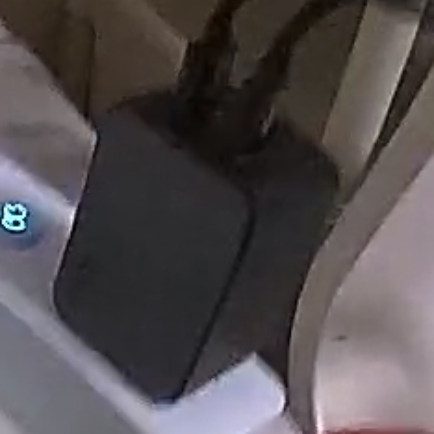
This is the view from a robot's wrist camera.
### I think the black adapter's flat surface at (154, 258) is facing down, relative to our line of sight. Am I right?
yes

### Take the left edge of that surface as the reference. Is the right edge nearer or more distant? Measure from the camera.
nearer

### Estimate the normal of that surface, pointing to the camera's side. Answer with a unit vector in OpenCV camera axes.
[-0.55, 0.31, -0.78]

